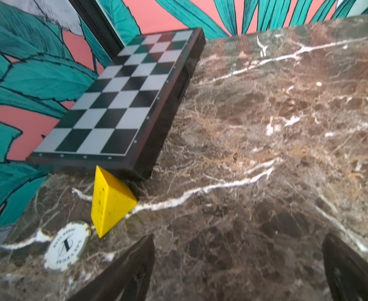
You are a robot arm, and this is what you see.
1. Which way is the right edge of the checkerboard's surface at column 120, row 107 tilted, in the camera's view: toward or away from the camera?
toward
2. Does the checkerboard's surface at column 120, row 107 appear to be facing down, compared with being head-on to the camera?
no
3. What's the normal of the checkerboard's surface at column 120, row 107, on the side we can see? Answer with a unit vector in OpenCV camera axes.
[-0.37, -0.56, -0.74]
